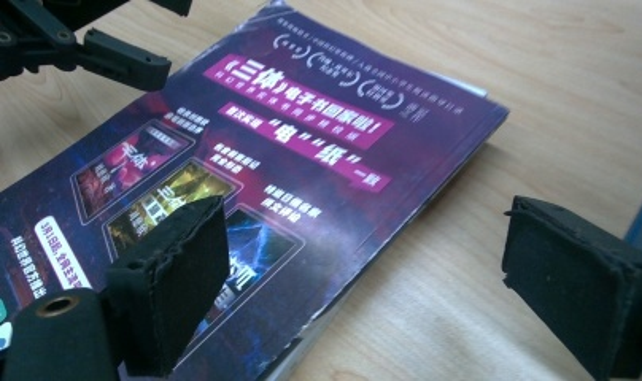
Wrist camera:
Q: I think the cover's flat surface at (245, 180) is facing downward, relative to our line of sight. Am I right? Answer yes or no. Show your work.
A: Normal (right, down, forward): (-0.19, -0.54, -0.82)
Result: no
